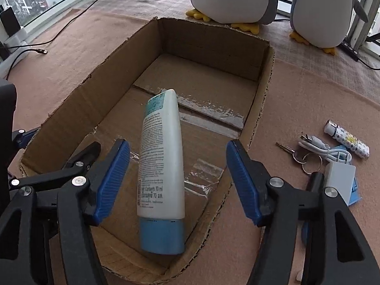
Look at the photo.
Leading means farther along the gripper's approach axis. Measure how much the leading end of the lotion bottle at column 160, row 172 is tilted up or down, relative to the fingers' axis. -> 42° up.
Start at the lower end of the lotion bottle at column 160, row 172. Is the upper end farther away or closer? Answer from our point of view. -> Farther away.
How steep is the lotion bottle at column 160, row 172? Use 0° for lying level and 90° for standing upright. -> 8°.
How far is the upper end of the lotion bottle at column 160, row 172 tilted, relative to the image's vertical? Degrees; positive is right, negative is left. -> 0
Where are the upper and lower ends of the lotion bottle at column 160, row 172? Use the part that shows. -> column 162, row 88 and column 161, row 254
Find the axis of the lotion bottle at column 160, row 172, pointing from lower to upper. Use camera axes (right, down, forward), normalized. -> (-0.05, -0.95, 0.31)
